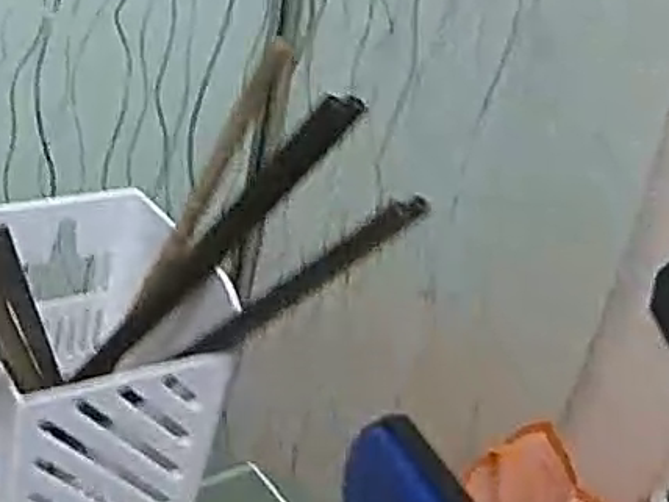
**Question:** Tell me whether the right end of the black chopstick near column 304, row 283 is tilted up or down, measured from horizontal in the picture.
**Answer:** up

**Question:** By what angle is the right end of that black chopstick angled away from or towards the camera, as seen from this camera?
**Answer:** 25° towards

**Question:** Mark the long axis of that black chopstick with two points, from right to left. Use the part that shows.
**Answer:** column 423, row 197 and column 182, row 365

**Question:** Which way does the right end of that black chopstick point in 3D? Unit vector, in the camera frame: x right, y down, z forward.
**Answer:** x=0.77, y=-0.53, z=-0.36

